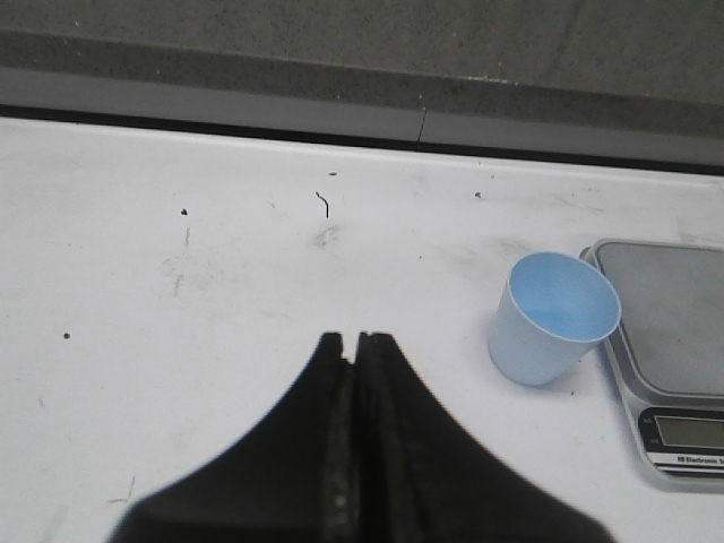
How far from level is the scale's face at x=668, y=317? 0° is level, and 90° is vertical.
2°
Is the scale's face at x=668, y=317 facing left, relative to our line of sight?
No
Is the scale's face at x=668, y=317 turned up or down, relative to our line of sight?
Up
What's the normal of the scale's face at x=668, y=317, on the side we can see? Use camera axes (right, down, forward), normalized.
(0.09, -0.61, -0.79)
